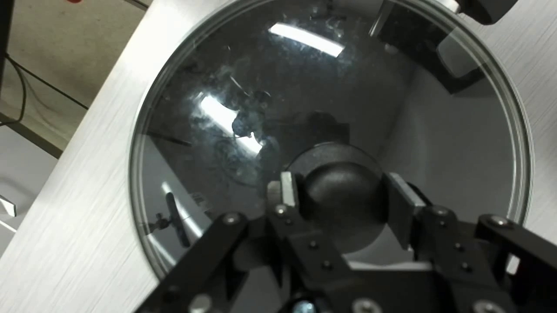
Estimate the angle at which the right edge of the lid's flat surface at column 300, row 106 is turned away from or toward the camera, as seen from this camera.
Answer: 4° away from the camera.
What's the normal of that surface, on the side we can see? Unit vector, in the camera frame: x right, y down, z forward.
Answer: x=-0.01, y=0.12, z=-0.99
